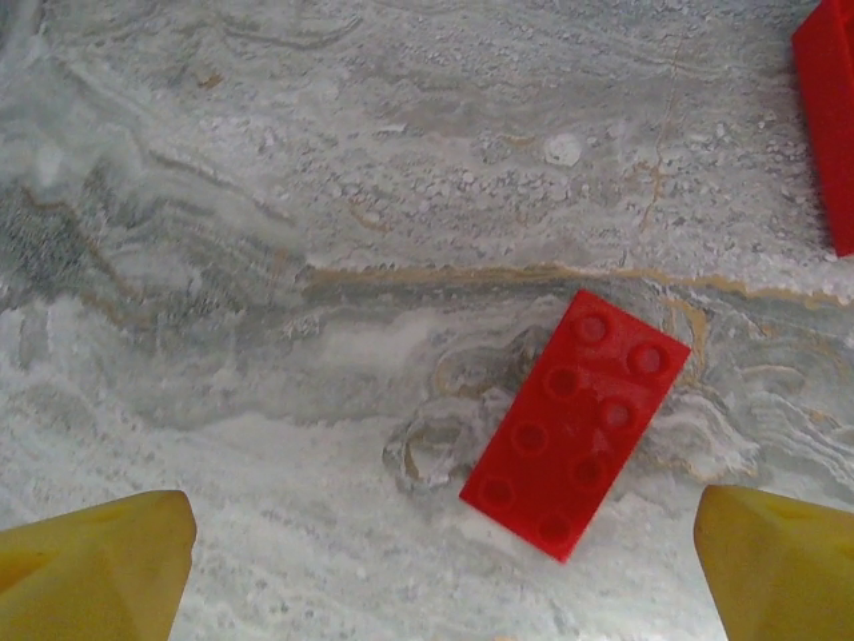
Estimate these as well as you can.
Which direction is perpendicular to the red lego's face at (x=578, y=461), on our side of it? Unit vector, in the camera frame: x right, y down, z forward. (-0.15, -0.06, -0.99)
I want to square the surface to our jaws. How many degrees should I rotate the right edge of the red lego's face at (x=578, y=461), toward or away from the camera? turn it 7 degrees away from the camera
